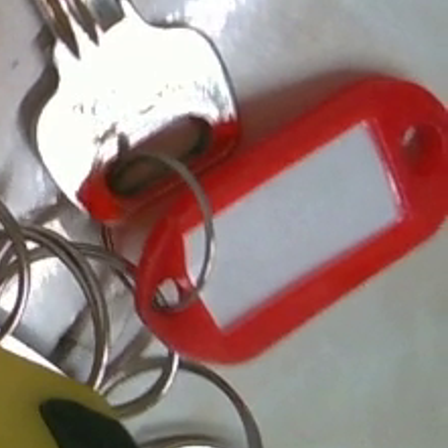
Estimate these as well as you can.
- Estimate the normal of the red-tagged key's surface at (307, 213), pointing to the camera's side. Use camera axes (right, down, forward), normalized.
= (0.63, 0.18, -0.75)
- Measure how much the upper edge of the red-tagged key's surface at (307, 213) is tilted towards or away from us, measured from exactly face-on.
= 13 deg towards us
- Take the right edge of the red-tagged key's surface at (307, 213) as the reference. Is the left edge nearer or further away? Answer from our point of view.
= nearer
